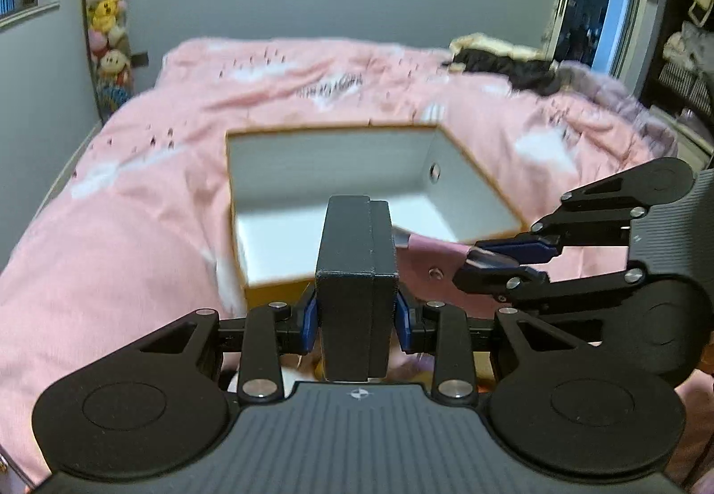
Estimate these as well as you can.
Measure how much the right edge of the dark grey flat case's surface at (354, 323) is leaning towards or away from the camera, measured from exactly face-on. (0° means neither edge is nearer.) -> towards by 3°
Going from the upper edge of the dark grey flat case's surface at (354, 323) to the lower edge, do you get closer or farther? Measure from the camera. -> farther
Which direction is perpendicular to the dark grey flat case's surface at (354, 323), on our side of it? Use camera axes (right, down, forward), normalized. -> [-0.04, 0.44, -0.90]
